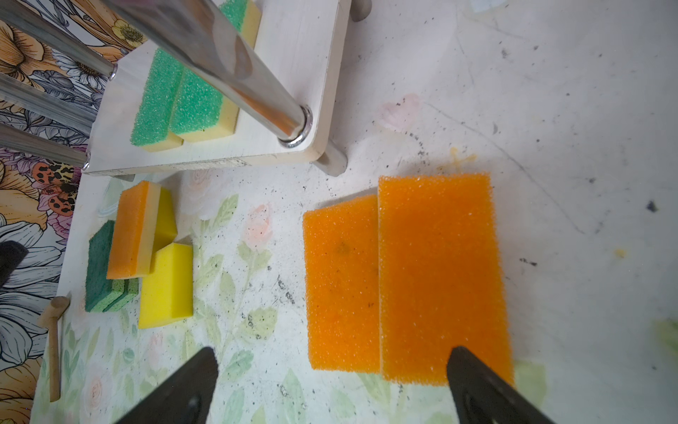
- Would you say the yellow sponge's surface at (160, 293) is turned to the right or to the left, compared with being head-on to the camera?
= To the left.
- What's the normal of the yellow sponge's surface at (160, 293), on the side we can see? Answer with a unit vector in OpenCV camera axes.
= x=-0.46, y=-0.24, z=-0.86
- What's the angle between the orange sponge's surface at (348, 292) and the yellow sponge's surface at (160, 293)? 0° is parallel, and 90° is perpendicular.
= 0 deg.
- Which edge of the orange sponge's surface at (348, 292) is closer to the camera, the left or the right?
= The right edge.
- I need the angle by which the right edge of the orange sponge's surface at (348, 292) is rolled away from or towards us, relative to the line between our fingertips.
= 30 deg towards us.
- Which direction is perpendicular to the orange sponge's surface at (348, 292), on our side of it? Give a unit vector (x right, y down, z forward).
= x=-0.46, y=-0.24, z=-0.85
